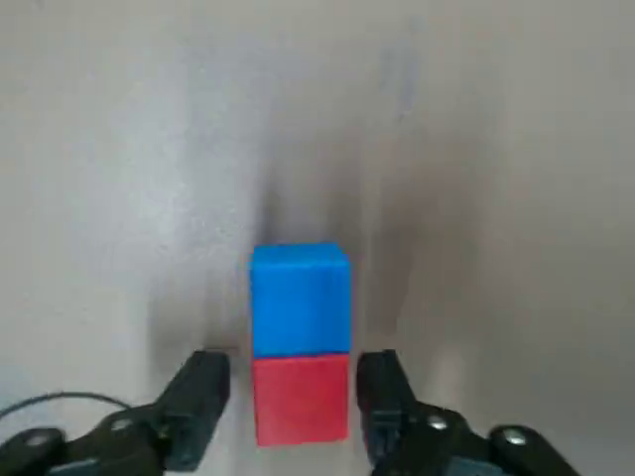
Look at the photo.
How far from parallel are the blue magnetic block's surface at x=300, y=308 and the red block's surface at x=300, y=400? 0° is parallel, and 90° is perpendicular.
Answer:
2°
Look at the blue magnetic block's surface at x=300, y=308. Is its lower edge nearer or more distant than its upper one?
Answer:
more distant
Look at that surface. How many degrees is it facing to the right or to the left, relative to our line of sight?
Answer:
right by 2°
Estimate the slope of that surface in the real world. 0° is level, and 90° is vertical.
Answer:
3°
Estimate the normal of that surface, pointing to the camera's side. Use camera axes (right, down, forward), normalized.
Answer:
(0.09, 0.08, -0.99)
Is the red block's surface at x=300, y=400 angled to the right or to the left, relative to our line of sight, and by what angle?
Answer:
right by 3°
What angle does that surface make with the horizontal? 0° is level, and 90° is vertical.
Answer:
1°
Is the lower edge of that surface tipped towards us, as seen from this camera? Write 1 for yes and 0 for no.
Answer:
0
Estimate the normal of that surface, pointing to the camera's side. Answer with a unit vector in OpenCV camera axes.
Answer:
(0.09, 0.12, -0.99)
